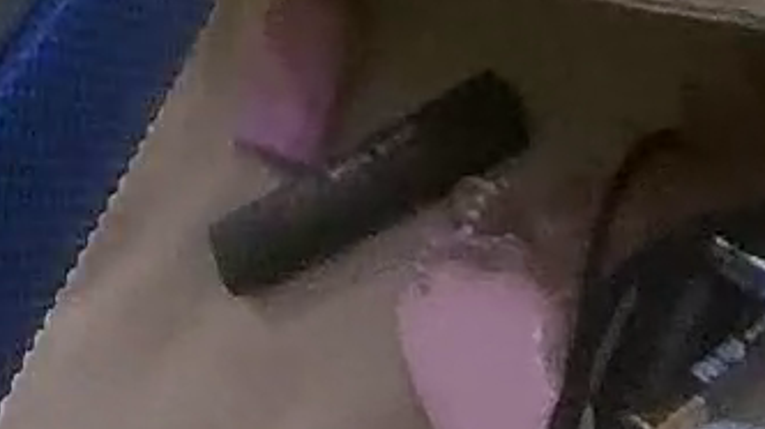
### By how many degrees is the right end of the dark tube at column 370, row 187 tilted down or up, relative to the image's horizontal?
30 degrees up.

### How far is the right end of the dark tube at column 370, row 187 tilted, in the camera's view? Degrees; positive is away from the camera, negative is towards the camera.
-24

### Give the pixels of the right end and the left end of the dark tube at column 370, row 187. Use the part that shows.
column 524, row 97 and column 214, row 273

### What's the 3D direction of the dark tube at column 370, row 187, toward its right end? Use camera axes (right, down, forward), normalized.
(0.78, -0.47, -0.41)

